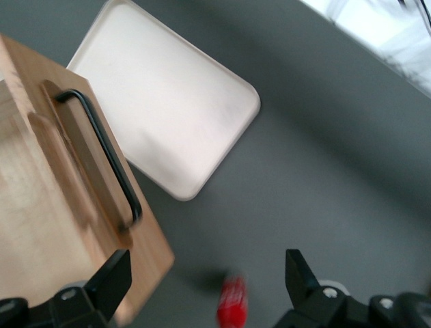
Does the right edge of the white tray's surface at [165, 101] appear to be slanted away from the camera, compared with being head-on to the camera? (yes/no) No.
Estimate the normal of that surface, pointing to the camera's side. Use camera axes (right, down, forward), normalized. (-0.11, 0.05, -0.99)
